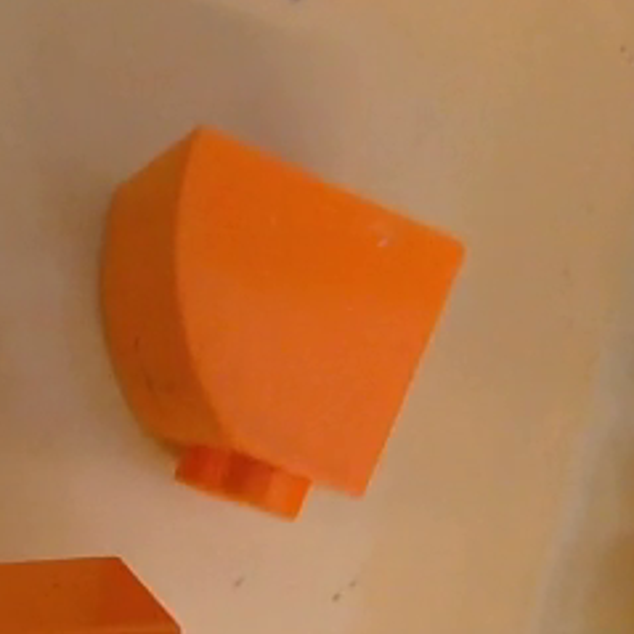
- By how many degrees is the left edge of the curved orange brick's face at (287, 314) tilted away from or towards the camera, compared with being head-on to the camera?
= 16 degrees towards
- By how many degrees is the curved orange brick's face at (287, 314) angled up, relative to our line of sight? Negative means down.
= 1
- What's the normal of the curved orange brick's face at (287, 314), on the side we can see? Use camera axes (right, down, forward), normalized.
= x=0.31, y=-0.01, z=-0.95
